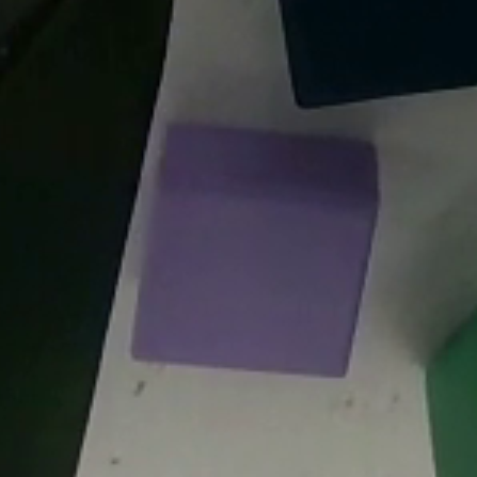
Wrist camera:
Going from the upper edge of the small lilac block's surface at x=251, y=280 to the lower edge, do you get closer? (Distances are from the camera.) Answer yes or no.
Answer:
no
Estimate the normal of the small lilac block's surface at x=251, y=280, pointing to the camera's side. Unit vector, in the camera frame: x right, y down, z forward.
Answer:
(-0.02, 0.55, -0.83)
